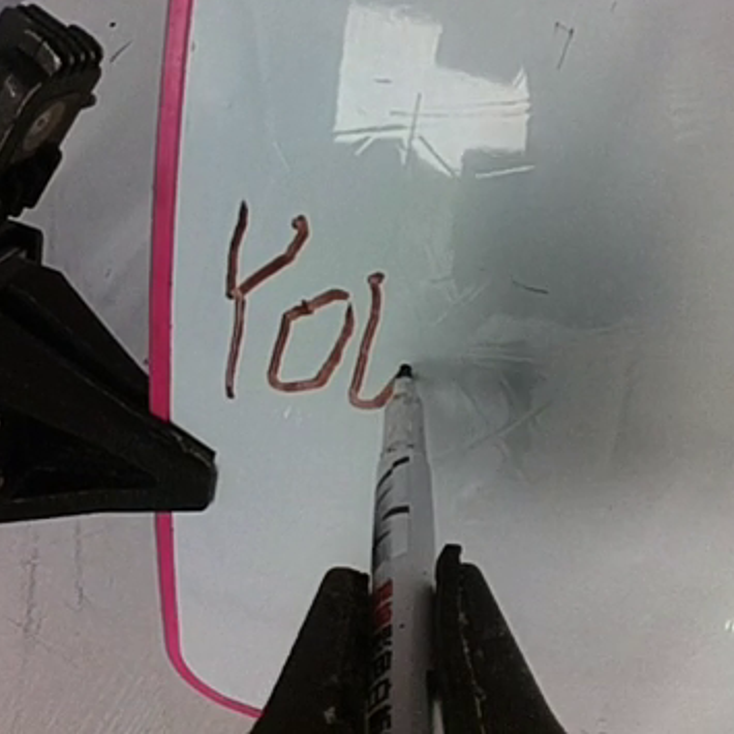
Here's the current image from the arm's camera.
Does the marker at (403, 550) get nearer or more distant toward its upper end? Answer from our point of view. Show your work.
Ends: upper (406, 366); lower (399, 733)
Axis, lower to upper (right, down, forward): x=0.06, y=-0.36, z=0.93
Result: more distant
